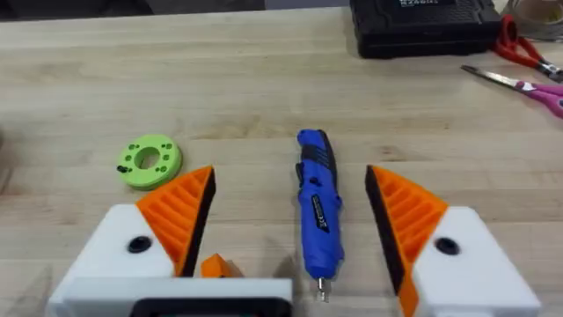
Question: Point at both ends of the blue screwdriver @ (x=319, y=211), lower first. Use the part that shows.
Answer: (x=325, y=301) and (x=314, y=129)

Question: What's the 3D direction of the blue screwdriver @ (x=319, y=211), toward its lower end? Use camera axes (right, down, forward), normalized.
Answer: x=0.00, y=0.86, z=-0.51

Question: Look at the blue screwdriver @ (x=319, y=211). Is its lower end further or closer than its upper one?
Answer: Closer

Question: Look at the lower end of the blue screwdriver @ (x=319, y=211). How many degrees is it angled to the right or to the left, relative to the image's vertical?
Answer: Right by 3°

